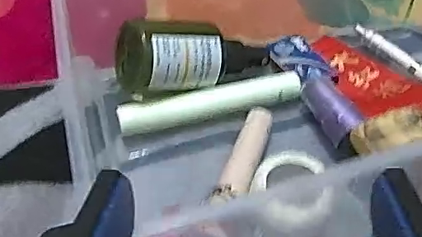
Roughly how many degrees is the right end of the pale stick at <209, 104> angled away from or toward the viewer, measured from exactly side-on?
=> away by 18 deg
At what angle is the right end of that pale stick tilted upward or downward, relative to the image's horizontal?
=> up by 14 deg
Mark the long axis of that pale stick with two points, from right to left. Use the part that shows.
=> <300, 81> and <119, 125>
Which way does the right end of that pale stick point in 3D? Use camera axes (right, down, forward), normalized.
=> x=0.93, y=-0.24, z=0.30
